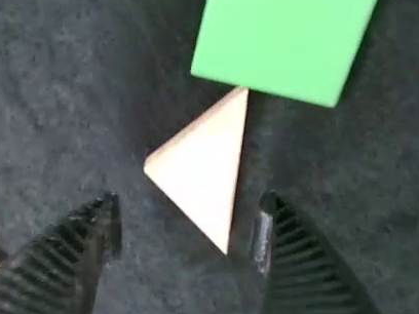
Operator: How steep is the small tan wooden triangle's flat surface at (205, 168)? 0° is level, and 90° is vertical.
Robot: 2°.
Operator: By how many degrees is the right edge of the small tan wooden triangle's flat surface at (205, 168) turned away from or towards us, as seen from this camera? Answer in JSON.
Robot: {"direction": "towards", "degrees": 1}
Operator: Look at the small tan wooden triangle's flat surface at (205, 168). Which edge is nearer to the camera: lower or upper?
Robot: Upper.
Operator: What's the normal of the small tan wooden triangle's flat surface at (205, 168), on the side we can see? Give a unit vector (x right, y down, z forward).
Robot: (0.00, 0.42, -0.91)
